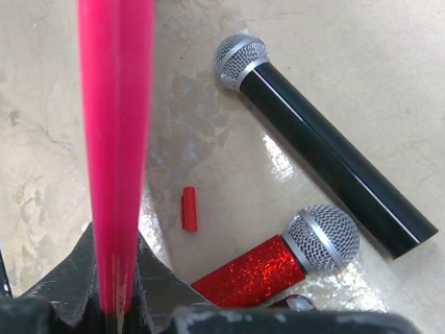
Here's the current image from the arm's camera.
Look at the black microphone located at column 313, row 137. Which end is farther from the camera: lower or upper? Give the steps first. Ends: upper column 223, row 41; lower column 415, row 246
Axis, lower to upper (right, down, forward): (-0.58, -0.75, 0.32)
Result: Upper.
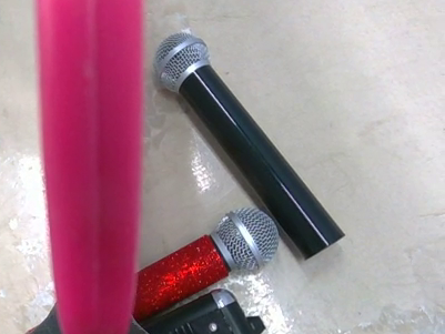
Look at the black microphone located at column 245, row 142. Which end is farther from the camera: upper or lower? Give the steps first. Ends: upper column 164, row 40; lower column 326, row 247
Axis, lower to upper (right, down, forward): (-0.58, -0.78, 0.24)
Result: Upper.
